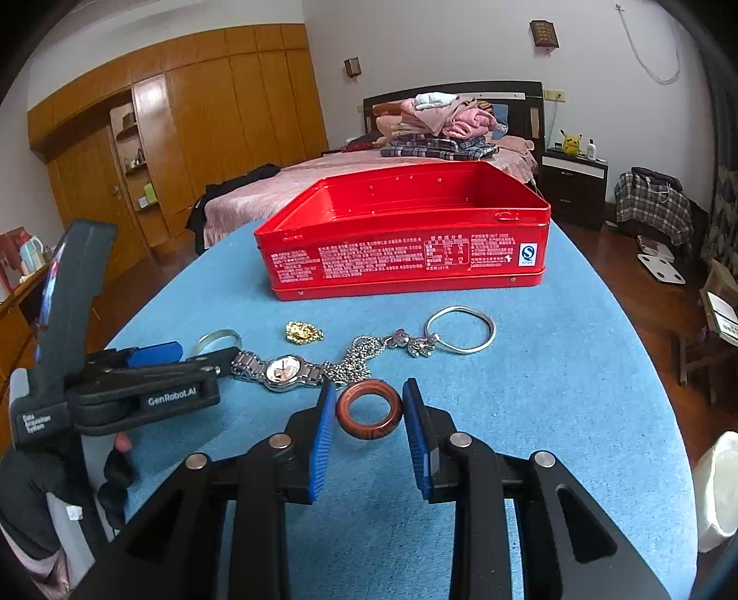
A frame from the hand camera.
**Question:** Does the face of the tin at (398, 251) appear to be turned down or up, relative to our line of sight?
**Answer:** down

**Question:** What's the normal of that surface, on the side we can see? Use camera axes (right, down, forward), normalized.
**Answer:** [-0.13, 0.57, -0.81]

